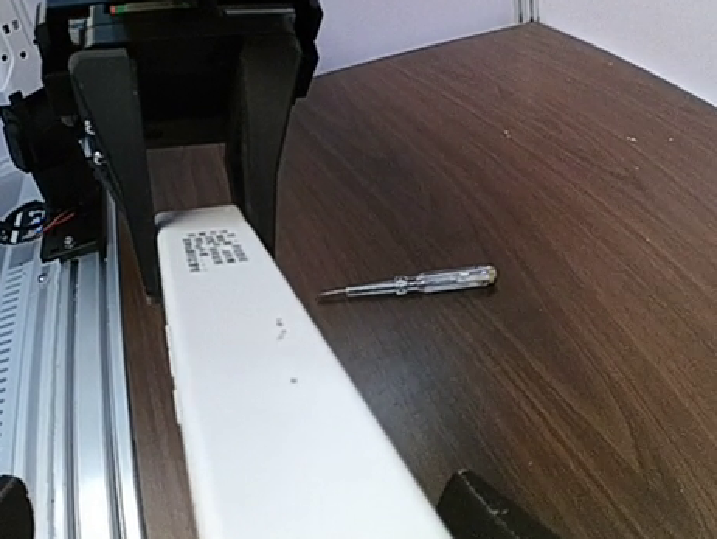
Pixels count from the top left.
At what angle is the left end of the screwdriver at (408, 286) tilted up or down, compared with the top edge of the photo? 7° down
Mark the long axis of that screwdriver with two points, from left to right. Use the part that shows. (318, 296) and (497, 274)
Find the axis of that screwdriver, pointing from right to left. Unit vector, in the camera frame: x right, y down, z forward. [-0.99, 0.11, 0.10]
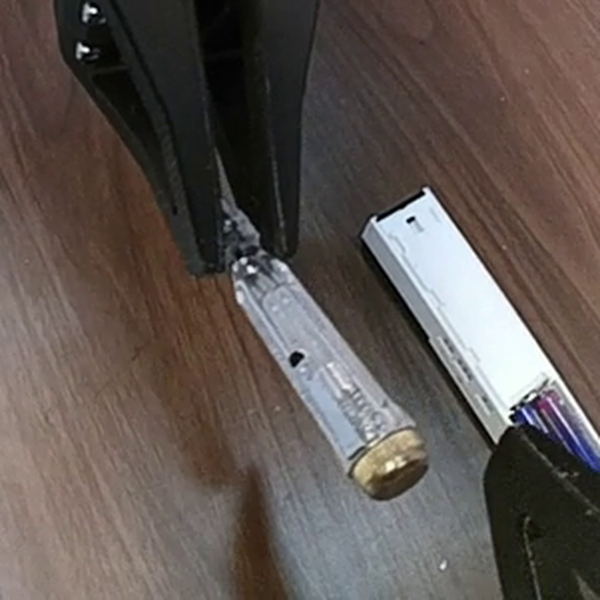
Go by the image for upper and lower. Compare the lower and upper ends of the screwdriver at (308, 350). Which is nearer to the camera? Lower
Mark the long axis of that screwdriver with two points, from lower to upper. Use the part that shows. (405, 491) and (213, 208)
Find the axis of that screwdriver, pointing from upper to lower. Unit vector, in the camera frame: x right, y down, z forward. [0.47, 0.67, -0.57]
